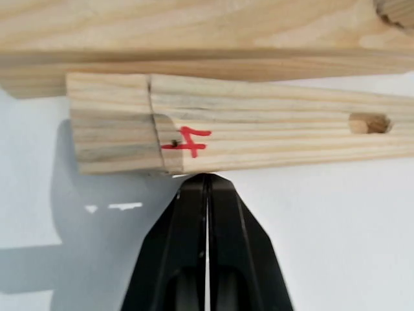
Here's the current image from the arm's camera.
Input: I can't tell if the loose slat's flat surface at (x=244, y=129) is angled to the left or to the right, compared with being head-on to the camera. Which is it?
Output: To the right.
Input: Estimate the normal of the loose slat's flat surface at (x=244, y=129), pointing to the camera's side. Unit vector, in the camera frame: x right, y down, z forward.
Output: x=0.29, y=-0.03, z=-0.96
